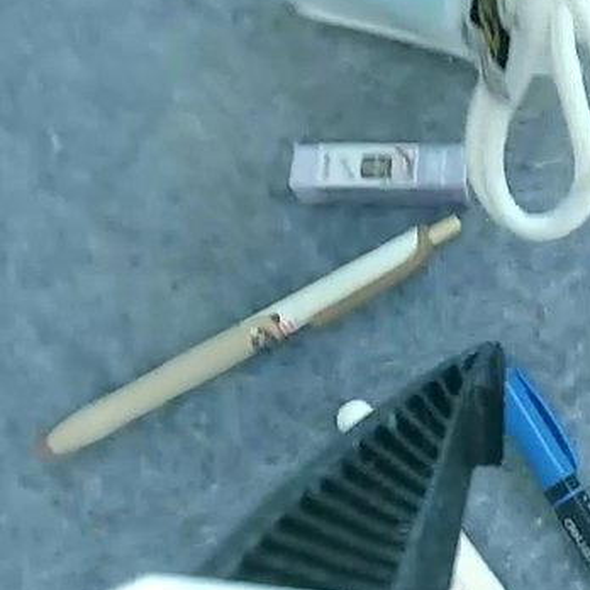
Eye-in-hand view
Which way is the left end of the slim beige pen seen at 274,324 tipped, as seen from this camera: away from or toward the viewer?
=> Away
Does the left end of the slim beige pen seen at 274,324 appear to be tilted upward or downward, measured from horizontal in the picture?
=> Down
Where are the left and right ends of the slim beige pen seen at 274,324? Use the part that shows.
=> 44,447 and 462,225
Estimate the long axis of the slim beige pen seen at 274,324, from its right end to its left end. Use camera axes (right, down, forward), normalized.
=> x=-0.88, y=0.47, z=0.10
